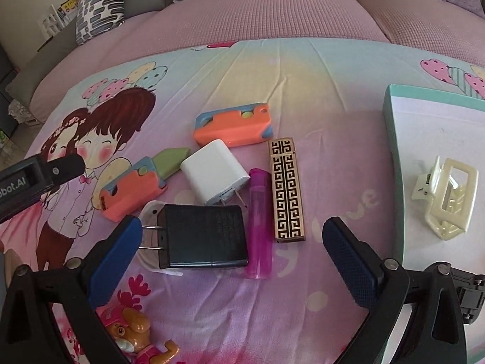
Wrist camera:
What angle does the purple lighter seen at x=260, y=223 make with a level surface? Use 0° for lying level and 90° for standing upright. 3 degrees
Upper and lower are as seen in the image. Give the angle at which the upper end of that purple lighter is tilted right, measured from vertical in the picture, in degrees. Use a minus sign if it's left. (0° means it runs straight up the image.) 1
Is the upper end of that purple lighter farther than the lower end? yes
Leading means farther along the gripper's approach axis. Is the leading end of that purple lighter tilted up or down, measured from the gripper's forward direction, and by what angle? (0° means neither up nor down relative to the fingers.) 45 degrees up
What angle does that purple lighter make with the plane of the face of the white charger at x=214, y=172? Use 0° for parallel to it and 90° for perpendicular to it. 0 degrees
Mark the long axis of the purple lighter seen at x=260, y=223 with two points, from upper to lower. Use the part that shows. x=260, y=168 and x=258, y=278
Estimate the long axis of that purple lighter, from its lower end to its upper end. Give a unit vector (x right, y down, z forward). (0.03, -0.92, 0.39)
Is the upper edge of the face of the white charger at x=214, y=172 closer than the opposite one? no
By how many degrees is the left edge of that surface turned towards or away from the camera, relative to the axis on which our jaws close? 12 degrees away
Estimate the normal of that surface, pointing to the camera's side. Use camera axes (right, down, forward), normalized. (-0.16, -0.38, -0.91)
